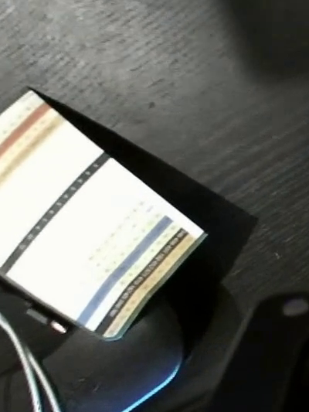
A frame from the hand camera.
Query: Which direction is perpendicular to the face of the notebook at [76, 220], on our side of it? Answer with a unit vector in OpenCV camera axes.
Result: (-0.48, 0.05, -0.87)
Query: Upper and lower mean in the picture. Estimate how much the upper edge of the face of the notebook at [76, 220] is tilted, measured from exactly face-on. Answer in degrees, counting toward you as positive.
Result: 5
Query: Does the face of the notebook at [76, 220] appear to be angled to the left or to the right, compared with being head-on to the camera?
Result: to the left
